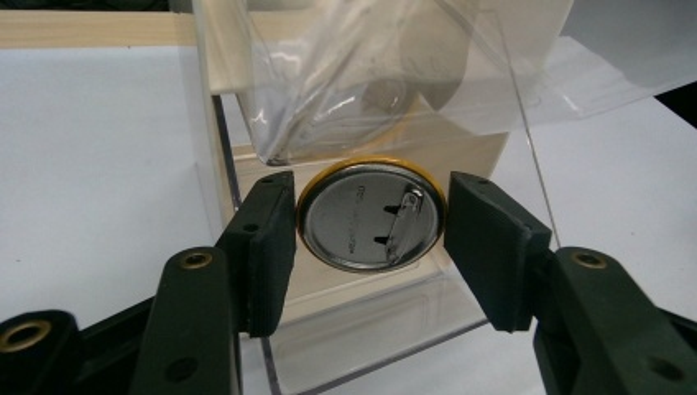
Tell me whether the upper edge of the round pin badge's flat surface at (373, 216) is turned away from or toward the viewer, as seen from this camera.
toward

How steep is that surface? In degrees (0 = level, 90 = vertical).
55 degrees

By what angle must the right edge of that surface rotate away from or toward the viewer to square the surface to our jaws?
turn it 2 degrees toward the viewer

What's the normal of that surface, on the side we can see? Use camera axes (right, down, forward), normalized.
[0.03, 0.29, -0.96]

